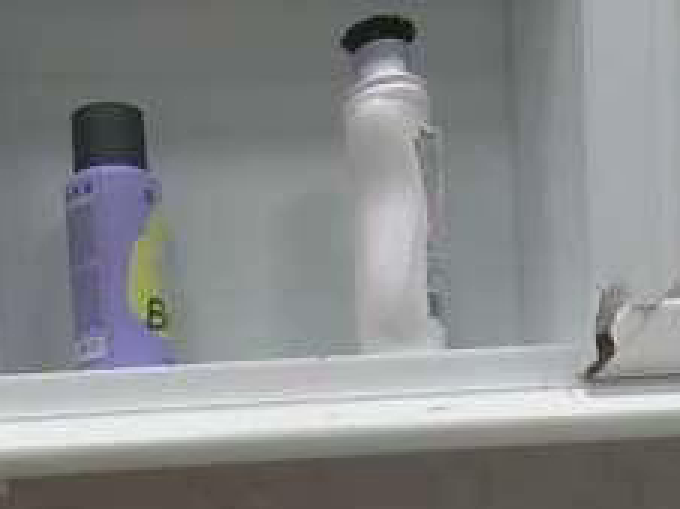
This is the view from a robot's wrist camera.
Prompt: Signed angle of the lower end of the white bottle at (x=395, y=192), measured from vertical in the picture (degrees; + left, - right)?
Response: -4

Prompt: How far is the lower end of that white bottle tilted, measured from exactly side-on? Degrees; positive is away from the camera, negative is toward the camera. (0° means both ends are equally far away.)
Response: -20

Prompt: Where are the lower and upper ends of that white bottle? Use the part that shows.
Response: (x=407, y=351) and (x=382, y=15)

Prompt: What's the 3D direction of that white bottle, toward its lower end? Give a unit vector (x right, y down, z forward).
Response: x=0.09, y=0.95, z=-0.30

